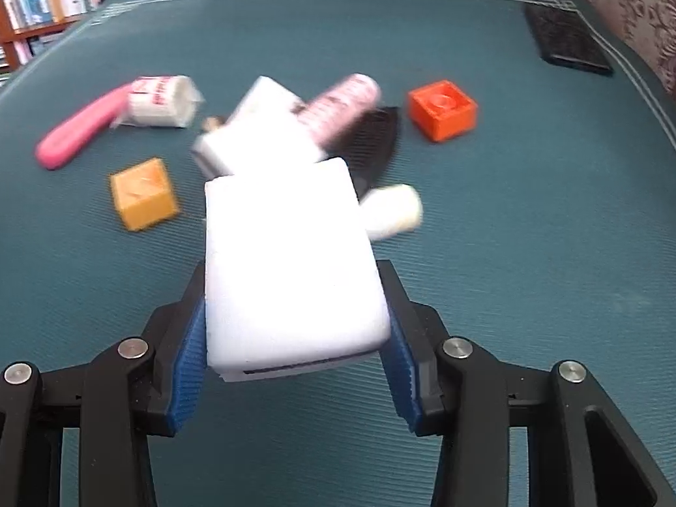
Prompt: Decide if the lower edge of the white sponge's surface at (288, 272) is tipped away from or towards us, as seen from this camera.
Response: towards

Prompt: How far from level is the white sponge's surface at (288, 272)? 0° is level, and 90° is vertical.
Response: 10°

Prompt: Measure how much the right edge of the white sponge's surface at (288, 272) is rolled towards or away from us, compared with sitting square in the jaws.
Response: 5° towards

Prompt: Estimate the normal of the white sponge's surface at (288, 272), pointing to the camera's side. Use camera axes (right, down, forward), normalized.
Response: (0.01, -0.44, -0.90)

